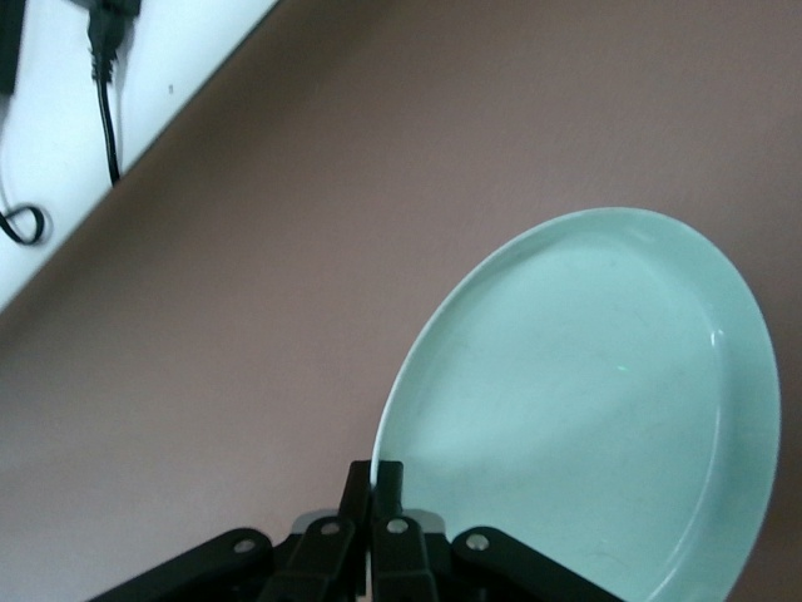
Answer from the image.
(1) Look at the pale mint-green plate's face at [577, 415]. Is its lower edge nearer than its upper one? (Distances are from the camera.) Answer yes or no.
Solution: no
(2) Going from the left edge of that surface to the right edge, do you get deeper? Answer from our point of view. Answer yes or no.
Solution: yes
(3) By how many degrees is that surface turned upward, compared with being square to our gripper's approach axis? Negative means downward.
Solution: -2
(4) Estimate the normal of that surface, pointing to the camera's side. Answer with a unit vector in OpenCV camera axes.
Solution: x=0.23, y=0.10, z=-0.97
